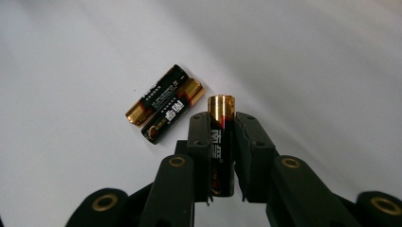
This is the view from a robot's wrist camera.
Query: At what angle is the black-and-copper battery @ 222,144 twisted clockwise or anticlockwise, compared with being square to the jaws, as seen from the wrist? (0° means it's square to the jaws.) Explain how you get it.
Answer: Ends: upper 221,95; lower 223,196
Axis, lower to upper (right, down, forward): [-0.01, -0.99, 0.16]
Fingers: [-0.01, -0.29, 0.96]
Result: 1 degree anticlockwise
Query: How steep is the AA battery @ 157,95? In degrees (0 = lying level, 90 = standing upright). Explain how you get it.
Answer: Ends: left 130,122; right 183,70
Axis, right to left (right, down, forward): [-0.70, 0.71, -0.04]
Up: [-0.19, -0.25, -0.95]
Result: 0 degrees
